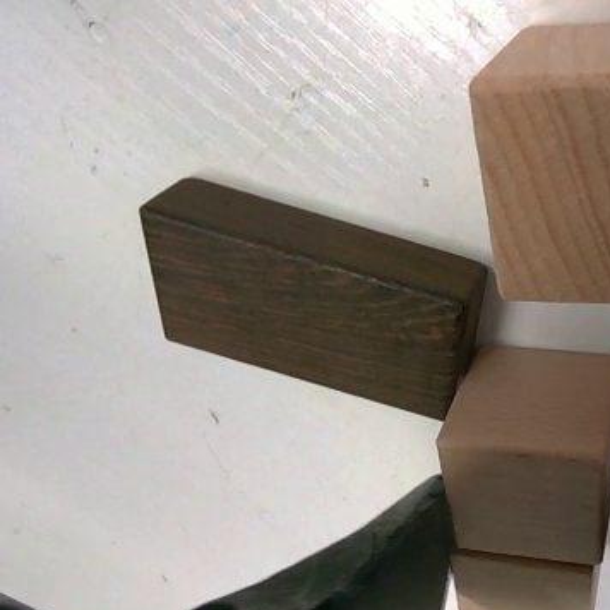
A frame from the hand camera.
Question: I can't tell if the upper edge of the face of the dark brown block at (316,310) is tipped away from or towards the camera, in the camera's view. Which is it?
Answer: towards

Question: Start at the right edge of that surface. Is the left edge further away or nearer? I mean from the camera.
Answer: further away

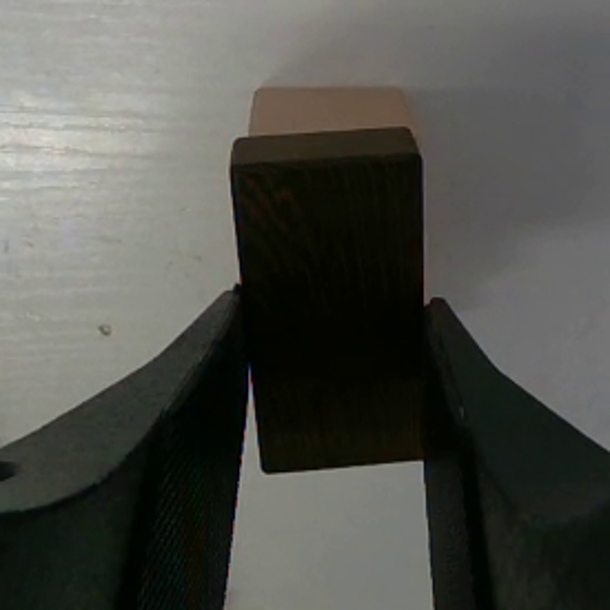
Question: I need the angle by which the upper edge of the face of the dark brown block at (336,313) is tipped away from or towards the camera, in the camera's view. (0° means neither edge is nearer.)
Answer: towards by 32 degrees

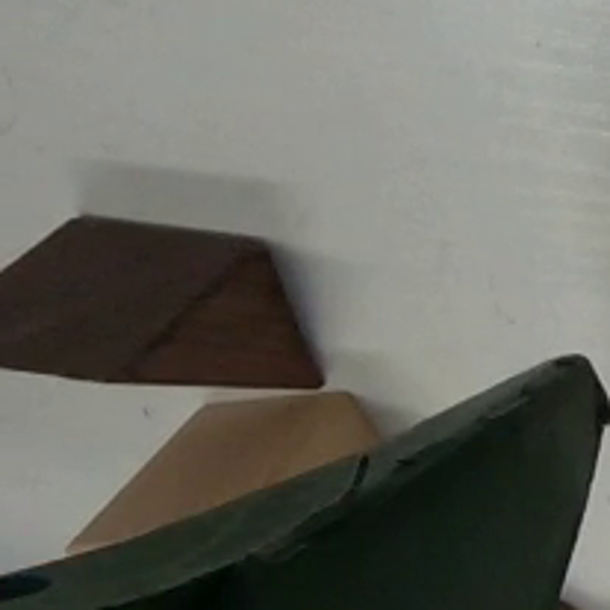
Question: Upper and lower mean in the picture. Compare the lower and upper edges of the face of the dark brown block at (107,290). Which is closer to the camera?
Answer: lower

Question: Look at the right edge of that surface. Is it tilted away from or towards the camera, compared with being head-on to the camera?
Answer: towards

